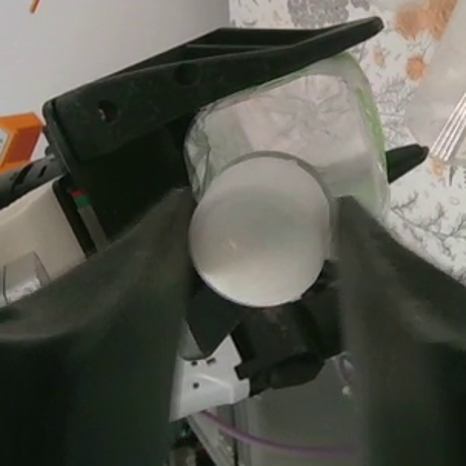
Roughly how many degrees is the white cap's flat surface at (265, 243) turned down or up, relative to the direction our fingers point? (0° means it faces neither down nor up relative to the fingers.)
44 degrees up.

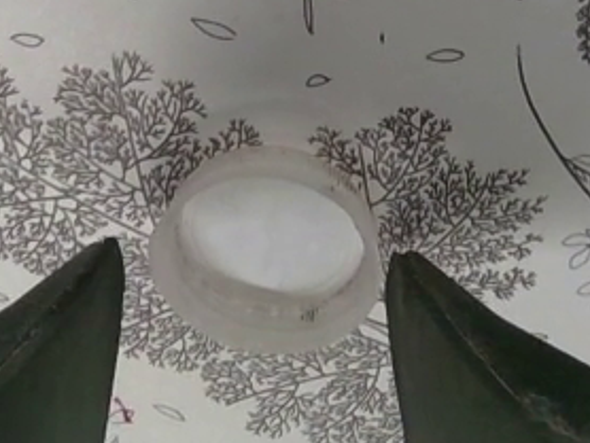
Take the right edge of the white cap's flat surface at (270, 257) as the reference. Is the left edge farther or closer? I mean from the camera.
Farther.

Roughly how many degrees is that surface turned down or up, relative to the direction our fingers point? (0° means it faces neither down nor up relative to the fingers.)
17 degrees up.

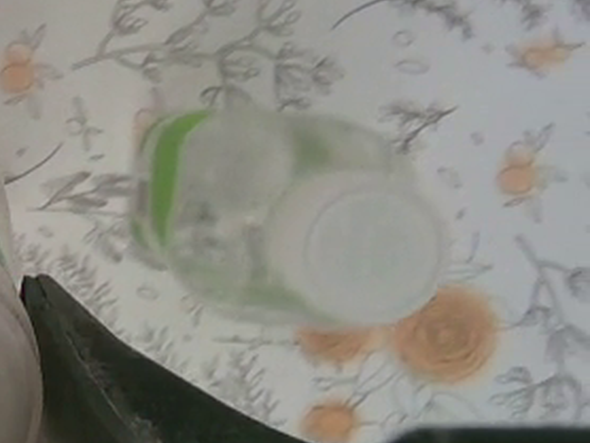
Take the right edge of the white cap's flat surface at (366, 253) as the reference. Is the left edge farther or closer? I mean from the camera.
Closer.

